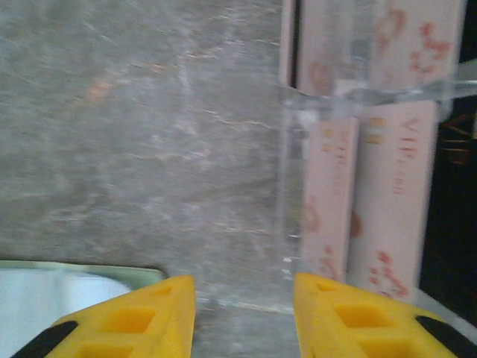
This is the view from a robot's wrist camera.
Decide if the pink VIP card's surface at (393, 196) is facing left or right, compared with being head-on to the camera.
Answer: left
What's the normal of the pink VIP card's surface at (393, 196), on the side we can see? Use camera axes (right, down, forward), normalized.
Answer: x=-0.89, y=-0.05, z=-0.45
